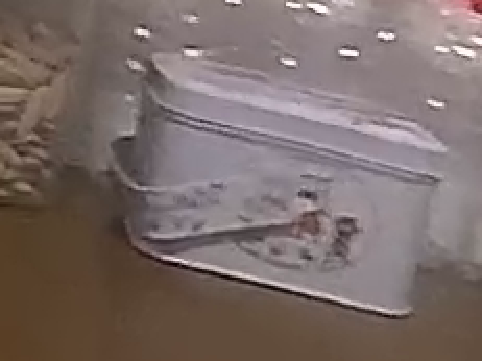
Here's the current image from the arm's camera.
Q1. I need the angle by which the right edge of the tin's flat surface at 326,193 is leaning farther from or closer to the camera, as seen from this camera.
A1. 14 degrees farther.

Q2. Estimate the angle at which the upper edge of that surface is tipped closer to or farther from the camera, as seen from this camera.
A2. 10 degrees closer.

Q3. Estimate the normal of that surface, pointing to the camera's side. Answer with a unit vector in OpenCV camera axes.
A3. (0.19, 0.17, -0.97)

